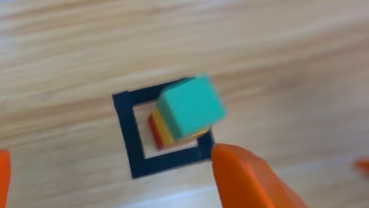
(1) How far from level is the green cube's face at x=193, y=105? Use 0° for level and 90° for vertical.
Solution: 3 degrees
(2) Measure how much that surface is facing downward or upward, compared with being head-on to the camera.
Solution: 12 degrees up
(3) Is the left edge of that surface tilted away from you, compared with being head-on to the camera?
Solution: no
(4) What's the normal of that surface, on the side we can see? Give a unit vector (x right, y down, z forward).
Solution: x=0.21, y=-0.20, z=-0.96
